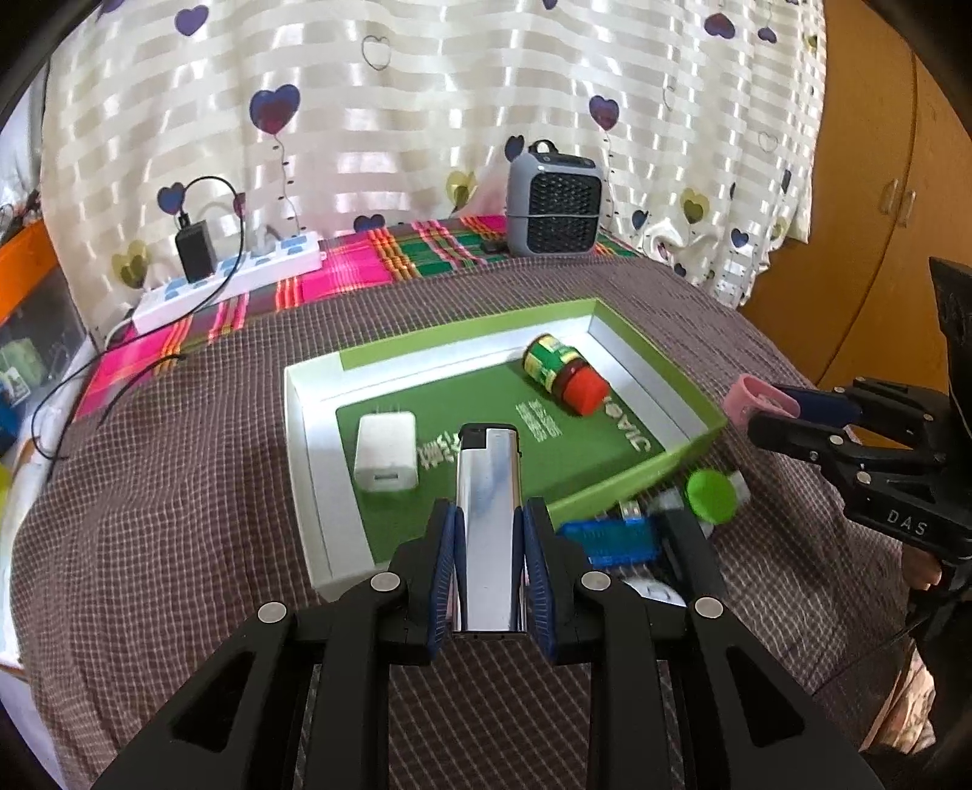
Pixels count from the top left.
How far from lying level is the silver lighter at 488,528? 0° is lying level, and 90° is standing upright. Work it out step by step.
Ends: lower 490,633; upper 487,423
Axis, upper to lower (right, down, forward): [0.01, 0.75, -0.67]
Up: [0.06, -0.72, -0.69]
Result: 4 degrees.
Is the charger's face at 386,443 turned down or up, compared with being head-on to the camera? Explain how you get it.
Normal (right, down, forward): [0.10, -0.73, -0.68]
Result: Up.
